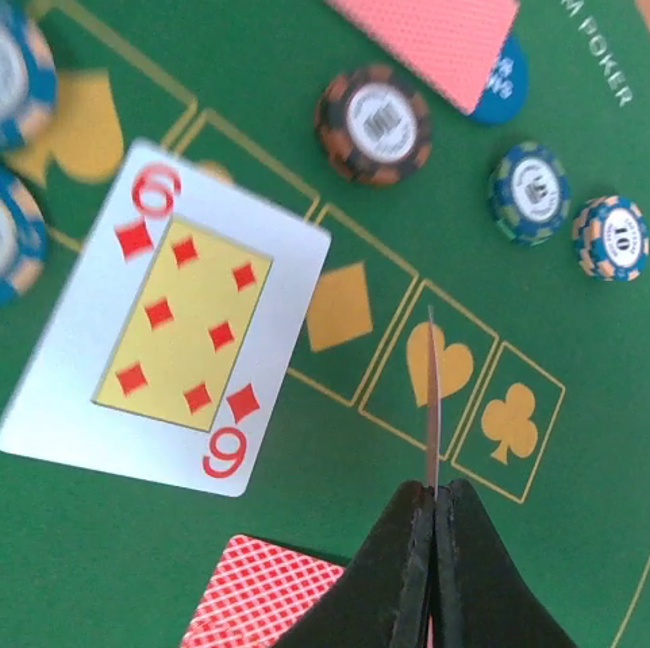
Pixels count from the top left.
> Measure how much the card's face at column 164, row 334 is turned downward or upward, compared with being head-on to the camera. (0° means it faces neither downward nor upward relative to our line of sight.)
2 deg upward
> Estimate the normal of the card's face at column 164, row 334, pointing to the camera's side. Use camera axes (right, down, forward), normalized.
(0.38, -0.05, -0.92)
